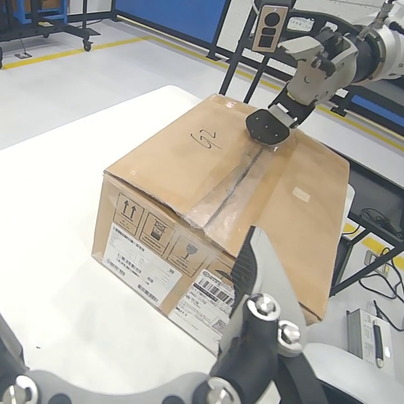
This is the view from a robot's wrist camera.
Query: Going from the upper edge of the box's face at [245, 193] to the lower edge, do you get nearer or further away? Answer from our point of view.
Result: Nearer
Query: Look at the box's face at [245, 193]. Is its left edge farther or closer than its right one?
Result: Closer
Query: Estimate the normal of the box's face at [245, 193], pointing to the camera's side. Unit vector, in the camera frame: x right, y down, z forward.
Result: [0.38, -0.67, -0.64]
